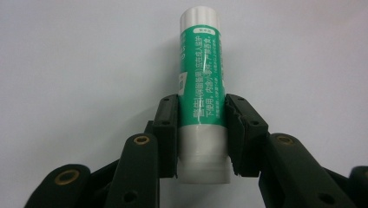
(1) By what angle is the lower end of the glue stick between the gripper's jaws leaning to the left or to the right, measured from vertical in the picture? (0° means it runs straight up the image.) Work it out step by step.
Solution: Ends: lower (203,183); upper (198,6)
Result: to the right by 1 degree
